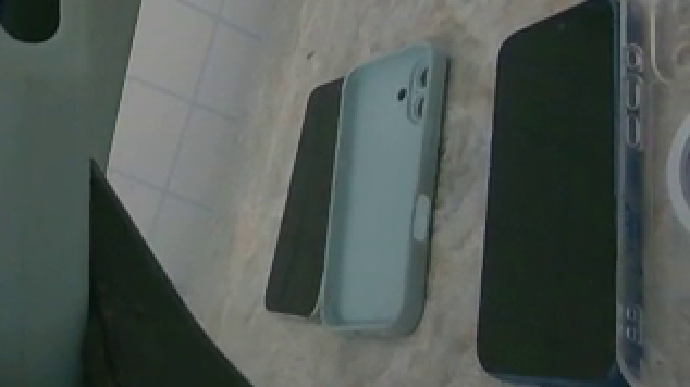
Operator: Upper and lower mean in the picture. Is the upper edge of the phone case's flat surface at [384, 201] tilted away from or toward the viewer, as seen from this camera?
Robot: Away
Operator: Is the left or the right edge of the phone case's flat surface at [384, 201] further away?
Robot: Left
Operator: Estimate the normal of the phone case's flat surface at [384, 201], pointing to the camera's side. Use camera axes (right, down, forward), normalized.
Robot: (-0.83, -0.32, -0.46)
